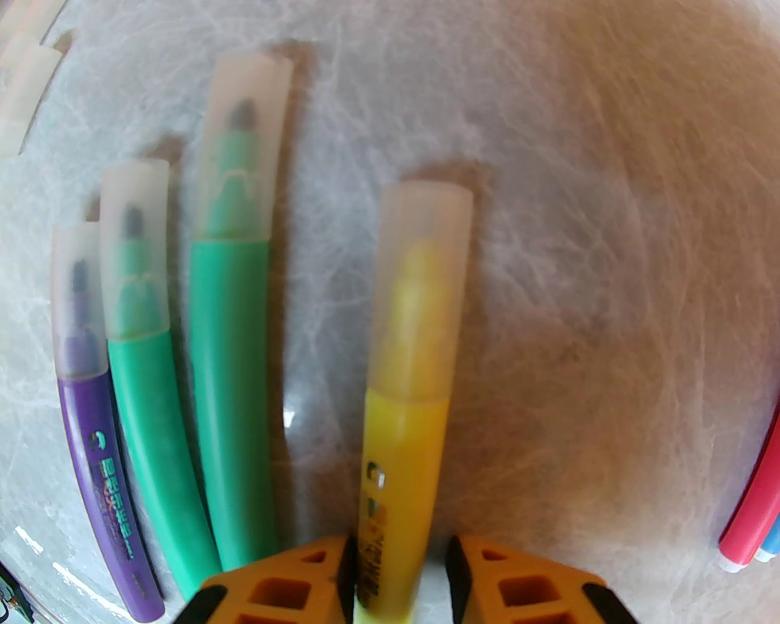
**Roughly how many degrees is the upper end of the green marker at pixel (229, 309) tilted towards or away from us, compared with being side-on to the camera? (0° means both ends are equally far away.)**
8° towards.

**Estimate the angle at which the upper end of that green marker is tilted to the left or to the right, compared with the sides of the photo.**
1° right.

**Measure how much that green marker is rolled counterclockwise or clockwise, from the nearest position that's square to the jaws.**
4° CW.

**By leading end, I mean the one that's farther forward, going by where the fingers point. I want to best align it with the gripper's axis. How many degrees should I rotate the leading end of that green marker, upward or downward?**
Turn it 71° down.

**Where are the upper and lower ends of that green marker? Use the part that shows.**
(258, 54) and (251, 569)

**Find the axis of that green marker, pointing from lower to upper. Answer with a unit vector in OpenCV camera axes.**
(0.05, -0.99, -0.09)

